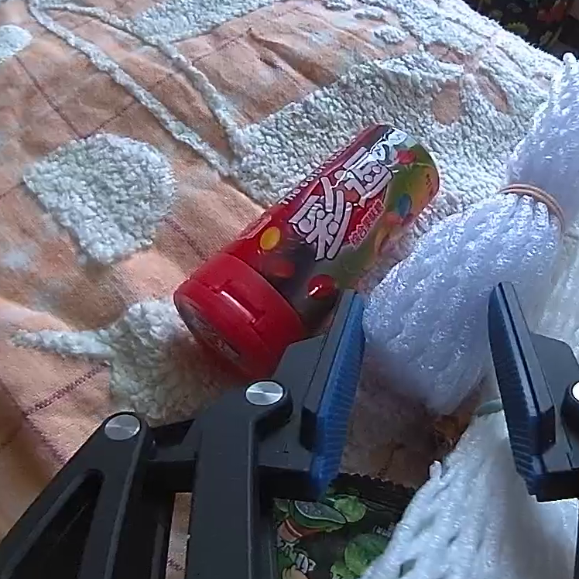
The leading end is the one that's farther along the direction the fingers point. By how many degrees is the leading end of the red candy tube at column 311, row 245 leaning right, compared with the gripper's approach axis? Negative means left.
31
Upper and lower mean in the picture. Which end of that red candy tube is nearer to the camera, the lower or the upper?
lower
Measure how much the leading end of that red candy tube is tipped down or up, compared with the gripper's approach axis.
up by 25 degrees
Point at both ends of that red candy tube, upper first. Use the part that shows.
column 415, row 139 and column 209, row 352
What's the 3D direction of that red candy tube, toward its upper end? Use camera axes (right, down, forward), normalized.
(0.63, -0.67, 0.40)
